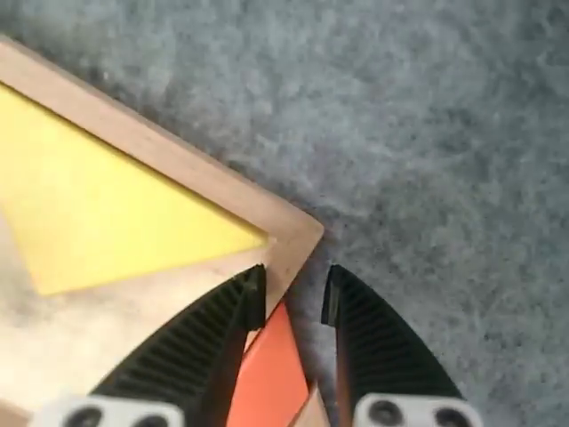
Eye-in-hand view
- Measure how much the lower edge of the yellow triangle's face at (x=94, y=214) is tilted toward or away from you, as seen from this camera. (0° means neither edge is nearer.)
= 20 degrees away from me.
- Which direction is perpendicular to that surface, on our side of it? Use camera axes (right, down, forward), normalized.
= x=-0.02, y=0.31, z=-0.95
